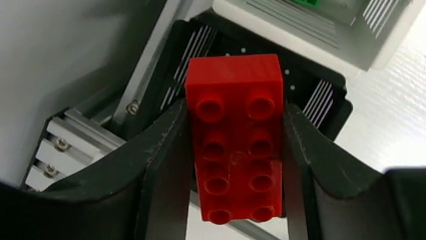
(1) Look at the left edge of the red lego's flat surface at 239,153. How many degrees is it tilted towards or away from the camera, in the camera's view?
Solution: 1° away from the camera
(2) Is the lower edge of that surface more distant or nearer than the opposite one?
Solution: More distant
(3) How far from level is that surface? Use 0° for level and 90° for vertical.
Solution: 12°
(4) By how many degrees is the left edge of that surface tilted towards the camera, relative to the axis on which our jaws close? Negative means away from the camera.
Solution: 1
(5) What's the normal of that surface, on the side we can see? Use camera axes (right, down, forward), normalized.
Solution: x=-0.08, y=0.51, z=-0.86
